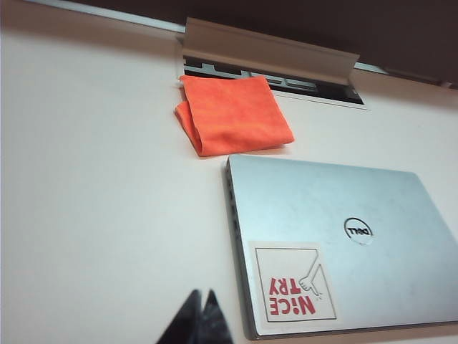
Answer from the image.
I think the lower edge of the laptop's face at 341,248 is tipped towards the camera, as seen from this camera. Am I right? yes
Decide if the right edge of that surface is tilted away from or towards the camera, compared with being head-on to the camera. away from the camera
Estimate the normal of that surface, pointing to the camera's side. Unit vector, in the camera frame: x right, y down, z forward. (0.27, -0.63, -0.73)
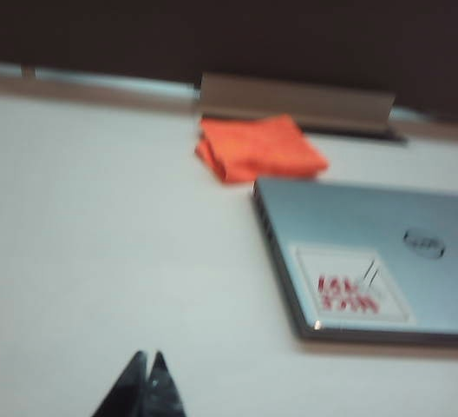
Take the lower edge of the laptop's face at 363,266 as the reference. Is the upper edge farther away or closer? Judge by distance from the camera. farther away
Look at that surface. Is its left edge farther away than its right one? no
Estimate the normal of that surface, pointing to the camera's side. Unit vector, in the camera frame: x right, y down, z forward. (0.18, -0.81, -0.56)
